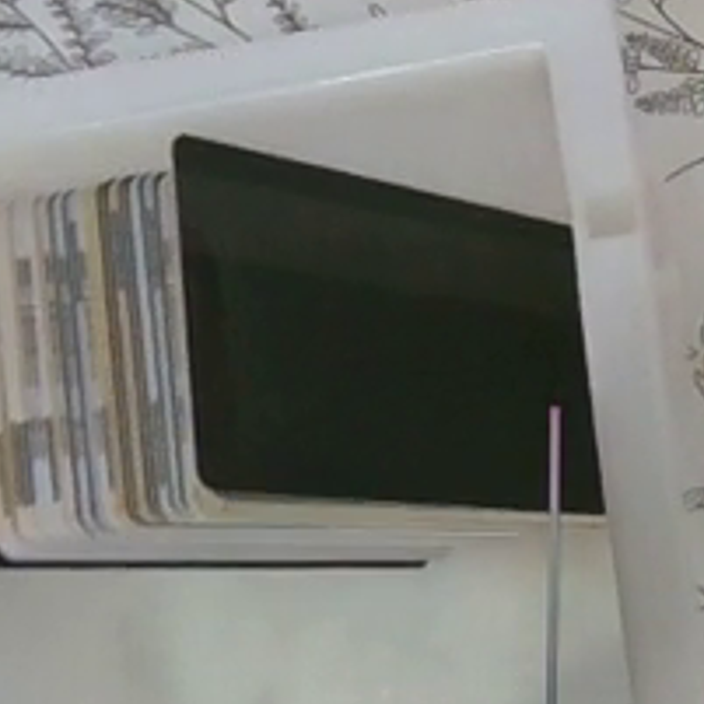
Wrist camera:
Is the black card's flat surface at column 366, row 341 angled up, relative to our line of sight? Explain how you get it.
Normal (right, down, forward): [0.47, -0.27, -0.84]
Result: Yes.

